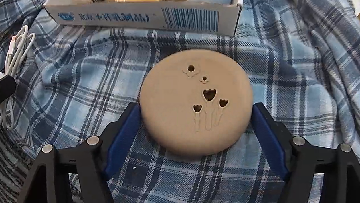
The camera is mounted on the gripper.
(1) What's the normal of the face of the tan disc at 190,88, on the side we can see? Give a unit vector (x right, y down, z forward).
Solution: x=-0.15, y=-0.37, z=-0.92
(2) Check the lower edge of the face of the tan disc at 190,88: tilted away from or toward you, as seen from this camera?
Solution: toward
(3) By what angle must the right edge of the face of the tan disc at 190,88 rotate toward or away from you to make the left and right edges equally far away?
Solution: turn it away from me by 6 degrees
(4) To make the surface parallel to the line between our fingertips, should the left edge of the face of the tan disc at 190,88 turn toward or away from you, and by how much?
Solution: turn it toward me by 4 degrees
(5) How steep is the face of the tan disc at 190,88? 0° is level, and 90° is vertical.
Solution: 6 degrees
